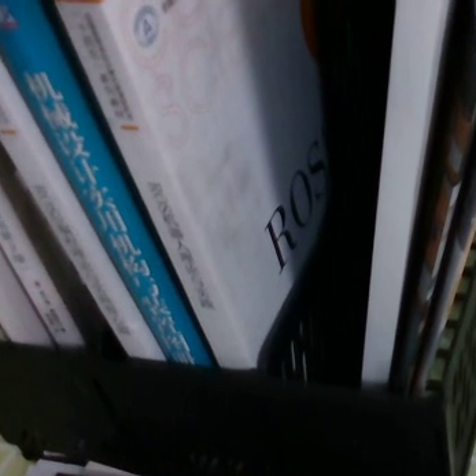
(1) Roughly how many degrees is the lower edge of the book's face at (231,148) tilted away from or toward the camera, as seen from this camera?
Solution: Away from the camera by 4 degrees.
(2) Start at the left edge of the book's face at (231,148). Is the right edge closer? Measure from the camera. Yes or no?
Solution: No.
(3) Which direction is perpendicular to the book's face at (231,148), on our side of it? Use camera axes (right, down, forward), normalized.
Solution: (0.88, 0.08, -0.47)
